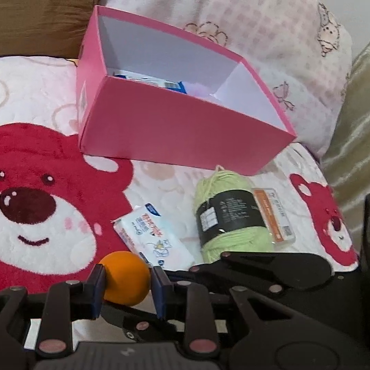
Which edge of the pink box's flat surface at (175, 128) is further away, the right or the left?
Right.

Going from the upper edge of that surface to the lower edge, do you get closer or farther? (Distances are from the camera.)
Farther.

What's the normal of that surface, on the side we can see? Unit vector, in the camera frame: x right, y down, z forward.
x=0.23, y=0.86, z=-0.46

